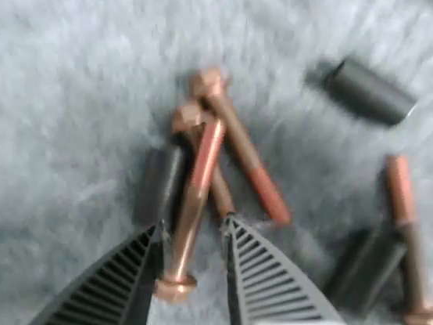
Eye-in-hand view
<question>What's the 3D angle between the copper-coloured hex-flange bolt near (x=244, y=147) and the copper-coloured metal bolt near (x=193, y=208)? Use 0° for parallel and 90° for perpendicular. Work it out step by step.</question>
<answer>Ends: upper (x=203, y=69); lower (x=284, y=224)
Axis, lower to upper (right, down, forward): [-0.47, -0.88, -0.01]
Other ends: upper (x=215, y=118); lower (x=171, y=301)
Other axis, lower to upper: [0.23, -0.97, 0.09]
Result: 42 degrees</answer>
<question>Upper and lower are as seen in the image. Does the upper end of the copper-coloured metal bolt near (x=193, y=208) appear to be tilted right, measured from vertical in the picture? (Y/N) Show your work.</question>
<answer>Ends: upper (x=215, y=118); lower (x=171, y=301)
Result: Y</answer>
